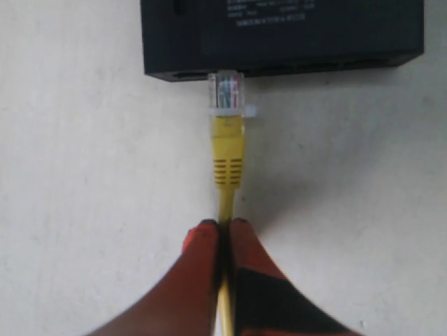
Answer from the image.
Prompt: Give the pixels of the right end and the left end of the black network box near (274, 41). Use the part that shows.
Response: (425, 33) and (142, 46)

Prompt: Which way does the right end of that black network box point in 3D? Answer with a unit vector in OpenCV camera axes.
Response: x=0.98, y=0.03, z=-0.20

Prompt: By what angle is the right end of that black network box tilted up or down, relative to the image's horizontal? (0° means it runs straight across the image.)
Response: up by 3 deg

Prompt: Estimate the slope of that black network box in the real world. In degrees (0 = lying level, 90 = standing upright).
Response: 0 deg

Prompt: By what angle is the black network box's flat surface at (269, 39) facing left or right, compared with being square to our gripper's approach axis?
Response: left by 13 deg

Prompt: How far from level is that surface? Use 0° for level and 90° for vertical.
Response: 1 deg

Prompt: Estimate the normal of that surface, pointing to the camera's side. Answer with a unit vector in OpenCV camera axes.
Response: x=-0.22, y=0.15, z=-0.96

